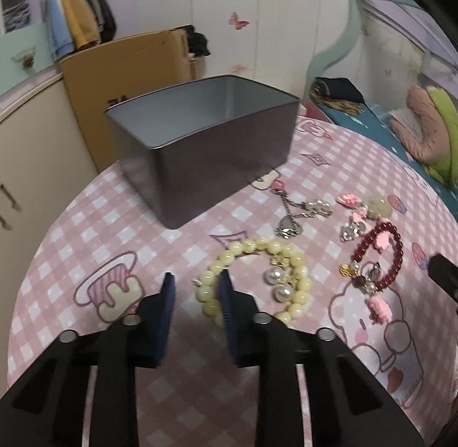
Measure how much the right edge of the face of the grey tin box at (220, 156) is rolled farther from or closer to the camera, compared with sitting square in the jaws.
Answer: Farther from the camera by 36 deg.
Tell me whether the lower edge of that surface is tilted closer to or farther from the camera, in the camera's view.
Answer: Farther from the camera.
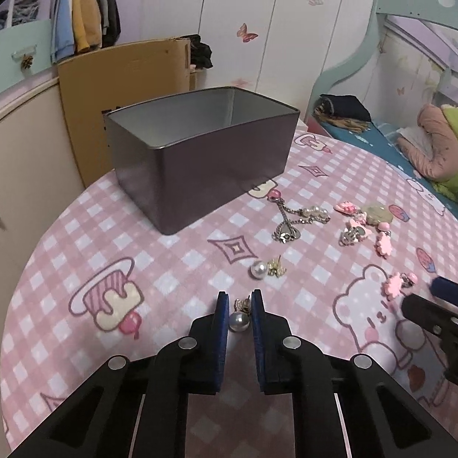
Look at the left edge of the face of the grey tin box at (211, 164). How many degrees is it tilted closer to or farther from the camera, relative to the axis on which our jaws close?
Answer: Closer to the camera by 44 deg.
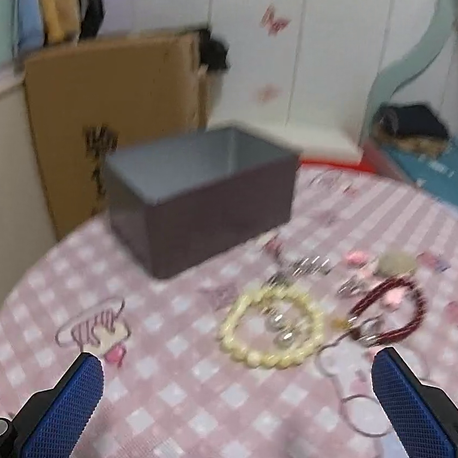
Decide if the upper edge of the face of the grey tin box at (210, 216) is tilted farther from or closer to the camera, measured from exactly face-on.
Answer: Closer to the camera.
